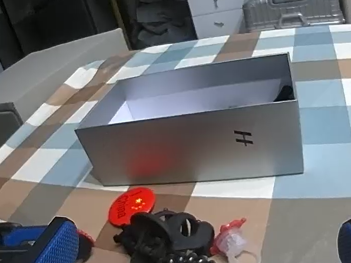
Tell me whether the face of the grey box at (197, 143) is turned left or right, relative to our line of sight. Left.
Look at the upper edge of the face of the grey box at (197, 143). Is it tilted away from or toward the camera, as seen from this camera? Toward.
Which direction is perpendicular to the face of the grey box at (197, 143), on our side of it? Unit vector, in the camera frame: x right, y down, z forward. [-0.24, 0.55, -0.80]
